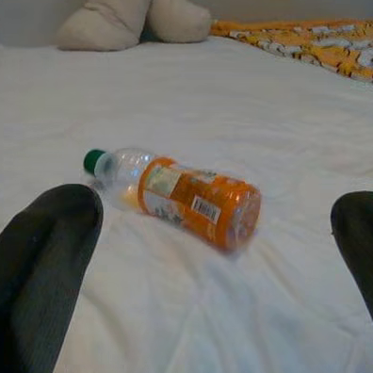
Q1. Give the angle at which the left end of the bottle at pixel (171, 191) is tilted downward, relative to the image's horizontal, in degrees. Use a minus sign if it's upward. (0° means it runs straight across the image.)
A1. -20

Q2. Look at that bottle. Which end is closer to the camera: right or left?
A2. right

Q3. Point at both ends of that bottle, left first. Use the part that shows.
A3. (84, 159) and (257, 223)

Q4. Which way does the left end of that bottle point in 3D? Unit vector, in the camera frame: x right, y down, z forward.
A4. x=-0.78, y=-0.28, z=0.56

